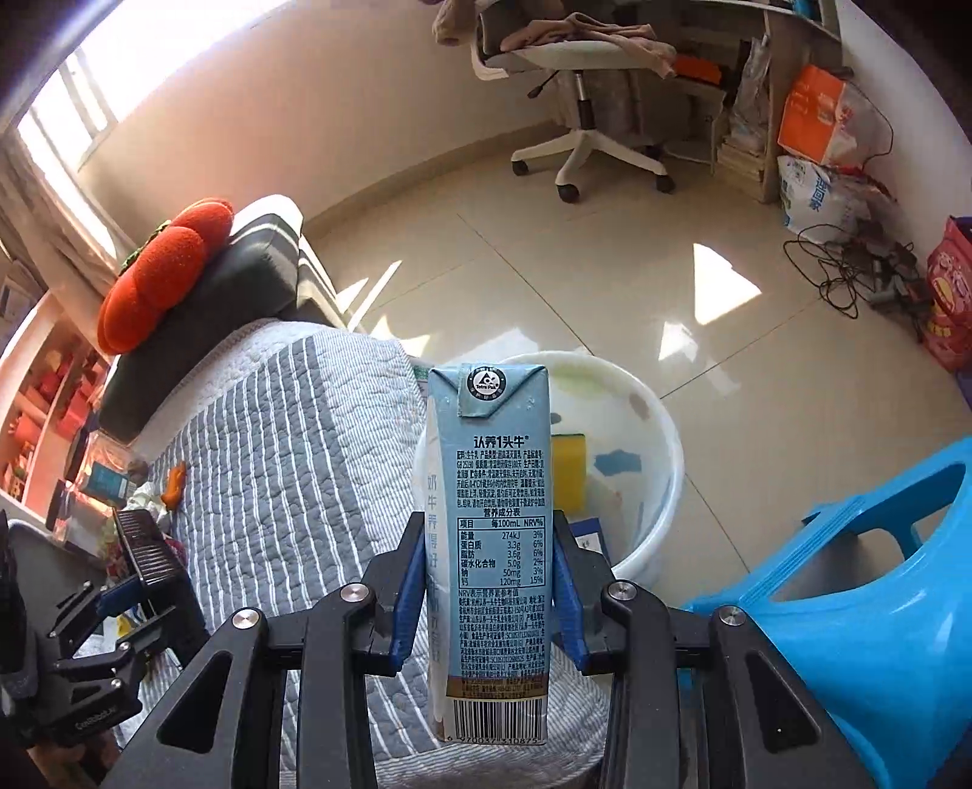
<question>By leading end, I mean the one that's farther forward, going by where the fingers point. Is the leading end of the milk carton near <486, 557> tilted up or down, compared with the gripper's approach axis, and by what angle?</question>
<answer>up by 63 deg</answer>
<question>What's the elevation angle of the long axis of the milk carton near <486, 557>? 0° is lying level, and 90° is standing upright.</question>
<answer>17 deg</answer>
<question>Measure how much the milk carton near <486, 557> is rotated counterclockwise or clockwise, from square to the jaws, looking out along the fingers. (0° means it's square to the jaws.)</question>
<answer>counterclockwise by 1 deg</answer>
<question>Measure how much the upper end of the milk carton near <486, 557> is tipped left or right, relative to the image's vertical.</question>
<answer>left by 1 deg</answer>
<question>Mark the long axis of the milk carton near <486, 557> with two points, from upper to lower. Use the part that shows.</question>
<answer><483, 364> and <489, 746></answer>
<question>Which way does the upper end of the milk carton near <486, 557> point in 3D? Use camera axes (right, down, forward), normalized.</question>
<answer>[-0.01, -0.96, 0.29]</answer>
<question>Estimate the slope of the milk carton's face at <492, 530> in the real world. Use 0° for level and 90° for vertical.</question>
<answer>23 deg</answer>
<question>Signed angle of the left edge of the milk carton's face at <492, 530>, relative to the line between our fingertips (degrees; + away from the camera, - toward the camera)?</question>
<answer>0</answer>
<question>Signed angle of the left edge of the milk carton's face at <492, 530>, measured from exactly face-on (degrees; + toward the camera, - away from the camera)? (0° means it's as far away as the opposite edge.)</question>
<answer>1</answer>
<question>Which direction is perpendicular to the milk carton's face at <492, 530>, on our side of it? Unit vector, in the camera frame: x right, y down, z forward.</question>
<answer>[0.00, -0.29, -0.96]</answer>
